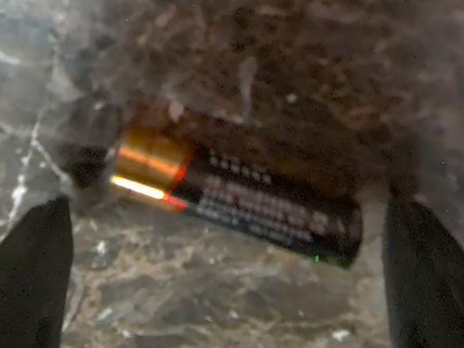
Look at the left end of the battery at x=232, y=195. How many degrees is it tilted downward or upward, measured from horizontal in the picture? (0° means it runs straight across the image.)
20° up.
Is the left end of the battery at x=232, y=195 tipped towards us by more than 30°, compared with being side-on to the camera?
No.
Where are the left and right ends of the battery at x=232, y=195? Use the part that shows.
x=112, y=151 and x=360, y=242
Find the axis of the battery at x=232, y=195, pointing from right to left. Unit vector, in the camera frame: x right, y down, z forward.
(-0.93, -0.29, -0.23)
